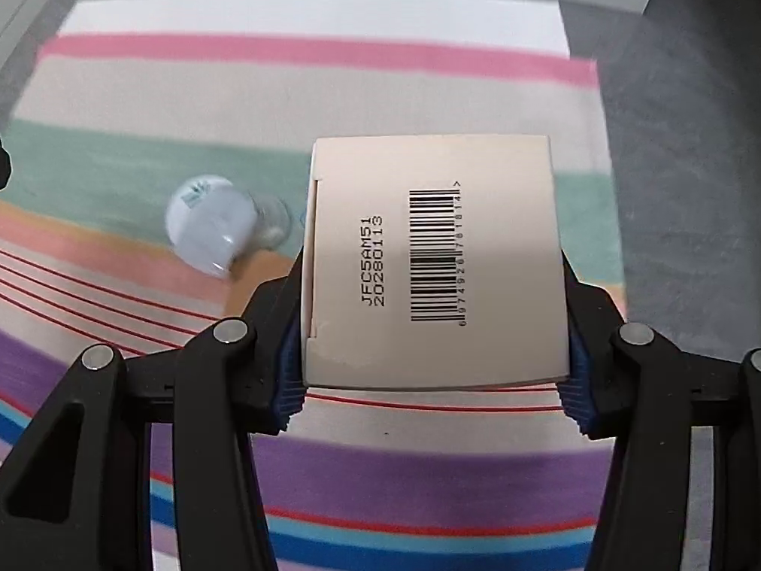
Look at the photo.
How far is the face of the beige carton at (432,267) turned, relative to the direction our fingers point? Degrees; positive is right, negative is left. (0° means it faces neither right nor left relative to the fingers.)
-1
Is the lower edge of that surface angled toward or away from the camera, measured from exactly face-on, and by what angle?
toward by 8°
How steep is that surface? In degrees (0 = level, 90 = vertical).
9°
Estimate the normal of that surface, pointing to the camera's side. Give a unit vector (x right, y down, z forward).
[-0.11, -0.09, -0.99]
